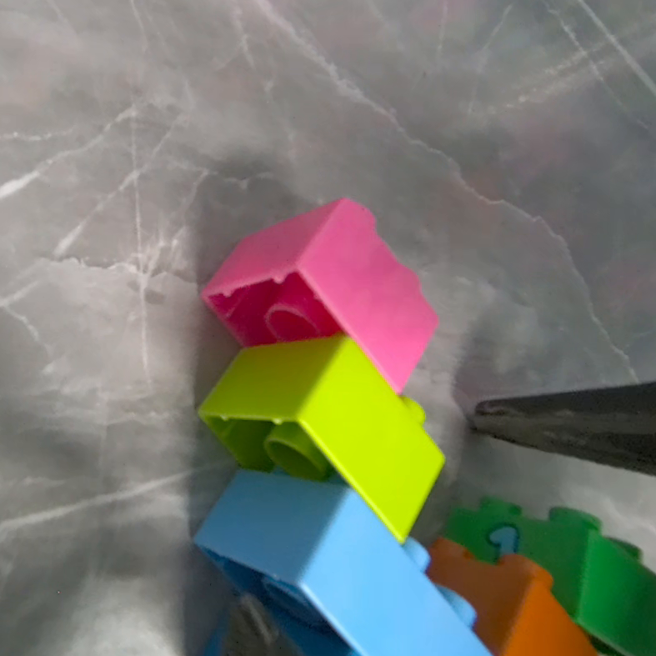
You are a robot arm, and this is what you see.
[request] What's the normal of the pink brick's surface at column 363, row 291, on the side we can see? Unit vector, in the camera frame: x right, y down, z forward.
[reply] x=0.66, y=-0.19, z=-0.73
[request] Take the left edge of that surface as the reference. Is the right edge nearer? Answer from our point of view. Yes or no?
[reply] No.
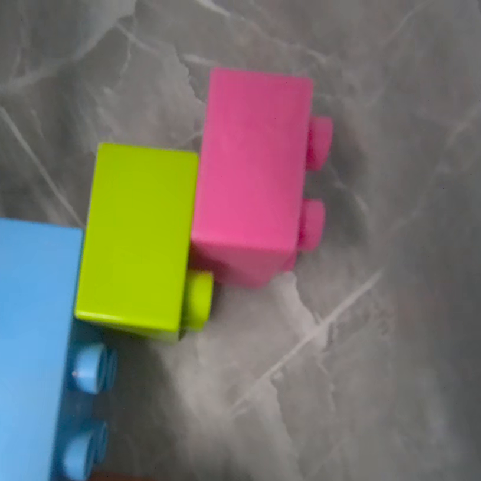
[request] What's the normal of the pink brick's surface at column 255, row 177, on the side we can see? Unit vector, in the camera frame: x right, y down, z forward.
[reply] x=0.16, y=-0.36, z=-0.92
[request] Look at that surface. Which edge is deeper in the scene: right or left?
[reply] Right.
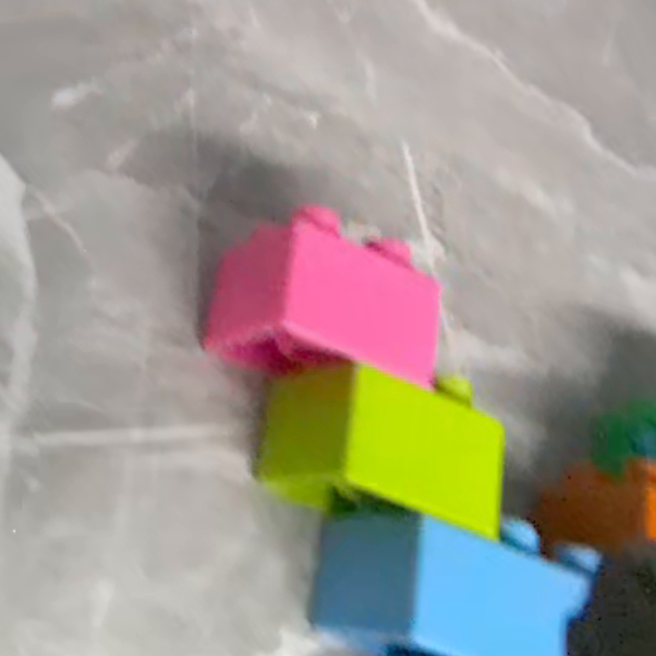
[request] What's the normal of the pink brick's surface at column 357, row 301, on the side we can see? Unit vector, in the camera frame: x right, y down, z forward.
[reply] x=0.52, y=-0.17, z=-0.84
